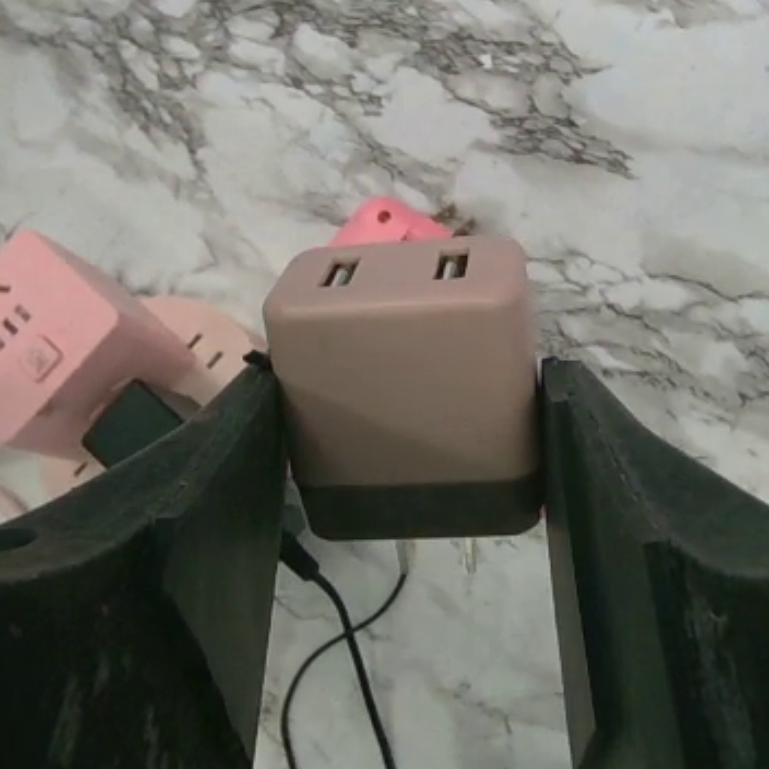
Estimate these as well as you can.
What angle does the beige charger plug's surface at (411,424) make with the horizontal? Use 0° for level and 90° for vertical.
42°

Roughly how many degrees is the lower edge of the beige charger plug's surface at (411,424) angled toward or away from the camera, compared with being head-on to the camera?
away from the camera by 33°

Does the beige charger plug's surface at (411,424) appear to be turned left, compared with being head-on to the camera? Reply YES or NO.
YES

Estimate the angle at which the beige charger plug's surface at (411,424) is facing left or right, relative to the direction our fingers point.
left by 5°

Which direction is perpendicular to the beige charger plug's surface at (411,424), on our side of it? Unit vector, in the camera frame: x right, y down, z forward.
(-0.16, 0.50, -0.85)

